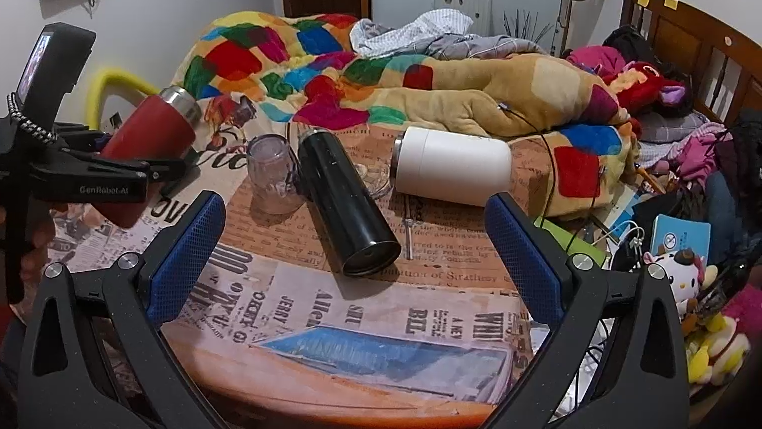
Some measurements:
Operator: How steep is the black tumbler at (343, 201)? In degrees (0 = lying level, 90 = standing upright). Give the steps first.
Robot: Ends: lower (380, 270); upper (308, 130)
Axis, upper to lower (right, down, forward): (0.44, 0.72, -0.54)
Up: (-0.02, -0.61, -0.79)
Result: 1 deg
